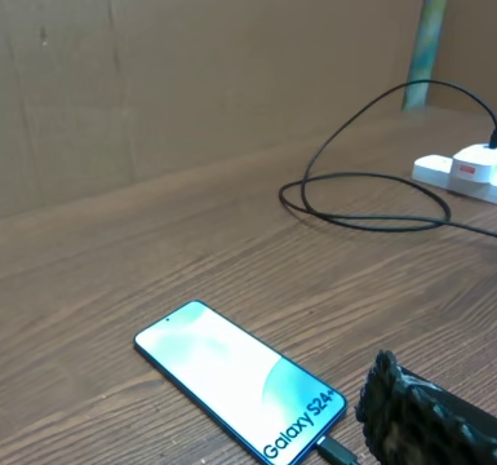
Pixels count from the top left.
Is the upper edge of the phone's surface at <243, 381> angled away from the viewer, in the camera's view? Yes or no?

yes

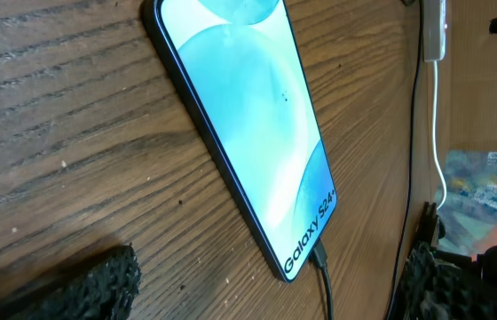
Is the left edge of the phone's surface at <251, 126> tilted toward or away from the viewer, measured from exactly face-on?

toward

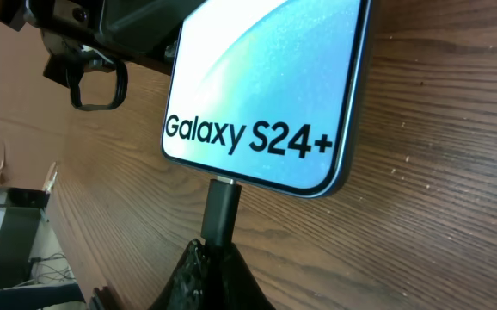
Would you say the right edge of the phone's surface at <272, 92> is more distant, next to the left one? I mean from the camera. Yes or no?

no

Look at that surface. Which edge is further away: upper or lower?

the upper edge

